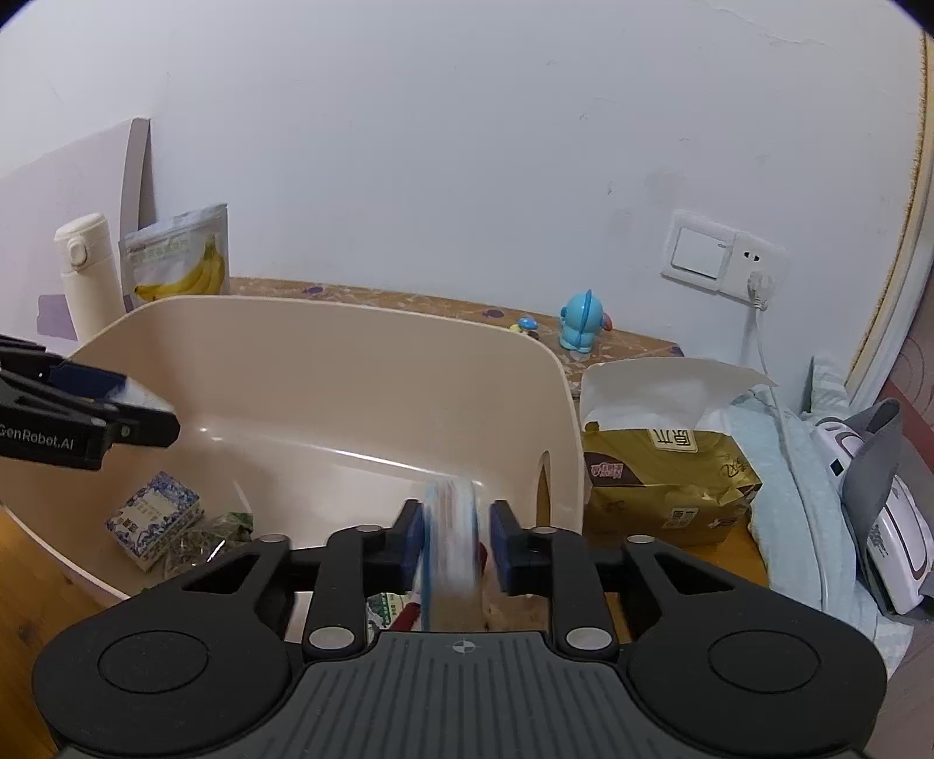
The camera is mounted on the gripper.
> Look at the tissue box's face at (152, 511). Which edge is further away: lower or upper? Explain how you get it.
Normal (right, down, forward): x=0.13, y=-0.83, z=-0.55
Result: The upper edge
